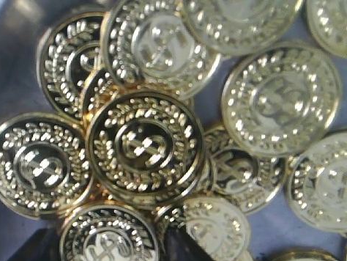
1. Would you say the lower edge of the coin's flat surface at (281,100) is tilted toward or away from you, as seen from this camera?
away
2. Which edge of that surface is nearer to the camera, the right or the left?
left
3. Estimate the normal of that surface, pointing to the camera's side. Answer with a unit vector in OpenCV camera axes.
x=0.13, y=0.26, z=-0.96
